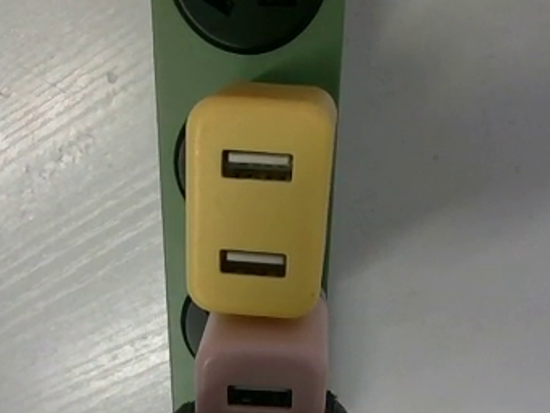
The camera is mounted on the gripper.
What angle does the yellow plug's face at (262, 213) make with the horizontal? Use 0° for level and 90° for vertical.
1 deg.
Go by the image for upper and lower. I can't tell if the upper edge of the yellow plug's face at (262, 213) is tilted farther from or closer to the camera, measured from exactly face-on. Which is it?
Closer.
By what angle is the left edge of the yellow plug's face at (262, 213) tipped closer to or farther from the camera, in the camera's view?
Farther by 4 deg.
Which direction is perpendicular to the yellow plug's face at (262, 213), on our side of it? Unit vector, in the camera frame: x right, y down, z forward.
[-0.05, 0.22, -0.97]
